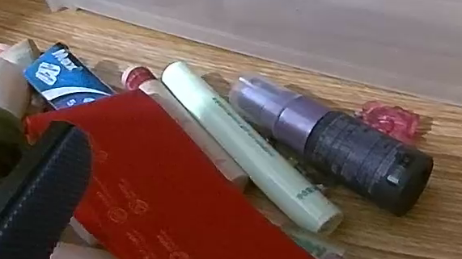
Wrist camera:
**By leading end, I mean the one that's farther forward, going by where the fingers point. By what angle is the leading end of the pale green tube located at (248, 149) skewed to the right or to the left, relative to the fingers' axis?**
43° to the left

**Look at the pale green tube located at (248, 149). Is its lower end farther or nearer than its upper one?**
nearer

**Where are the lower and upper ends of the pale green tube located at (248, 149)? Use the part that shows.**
(331, 230) and (169, 65)

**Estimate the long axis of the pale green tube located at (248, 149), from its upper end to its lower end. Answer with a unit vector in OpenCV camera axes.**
(0.58, 0.61, -0.54)

